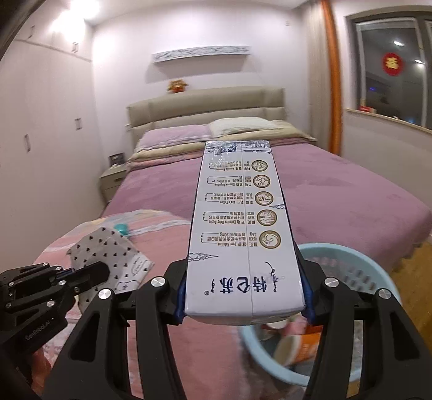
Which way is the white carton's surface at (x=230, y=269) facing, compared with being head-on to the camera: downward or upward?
up

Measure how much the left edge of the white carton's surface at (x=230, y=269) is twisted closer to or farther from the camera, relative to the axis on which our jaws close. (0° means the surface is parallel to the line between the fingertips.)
2 degrees closer

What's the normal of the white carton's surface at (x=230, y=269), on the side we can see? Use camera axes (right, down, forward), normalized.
(-0.08, -0.62, -0.78)

